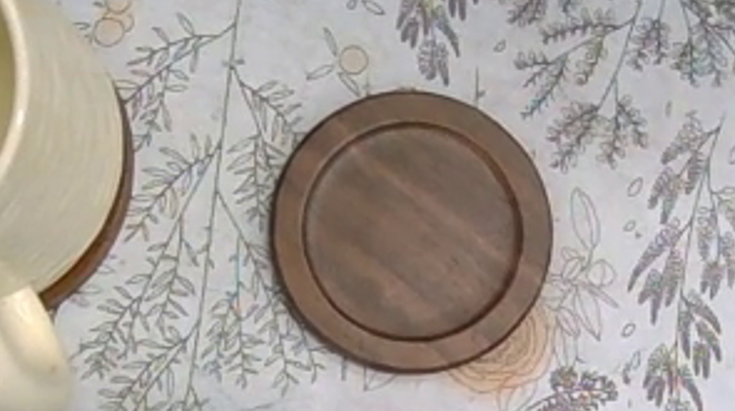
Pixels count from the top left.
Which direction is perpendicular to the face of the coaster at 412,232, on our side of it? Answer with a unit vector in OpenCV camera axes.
x=0.08, y=-0.17, z=-0.98
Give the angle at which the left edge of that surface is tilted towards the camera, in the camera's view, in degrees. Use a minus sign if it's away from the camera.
7
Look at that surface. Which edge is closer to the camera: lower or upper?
the lower edge
